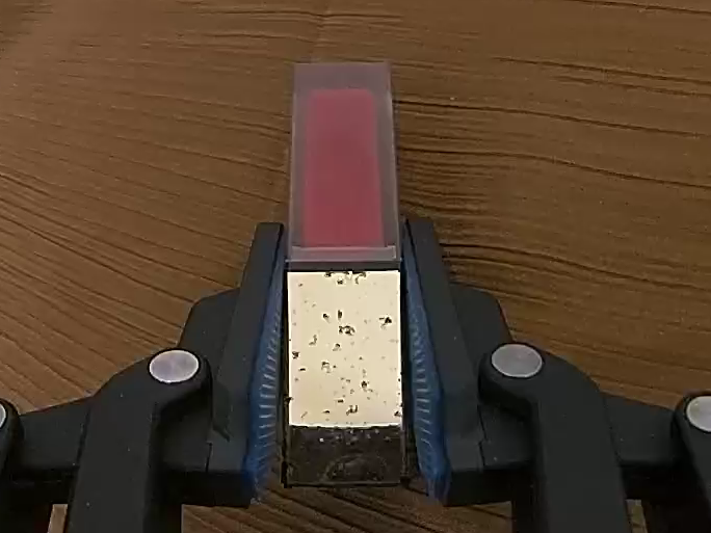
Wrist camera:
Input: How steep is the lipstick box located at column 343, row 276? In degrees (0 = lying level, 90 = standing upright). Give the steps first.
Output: Ends: upper column 347, row 63; lower column 338, row 486
Axis, lower to upper (right, down, forward): (0.01, -0.91, 0.41)
Up: (-0.32, -0.30, -0.90)
Result: 6°.
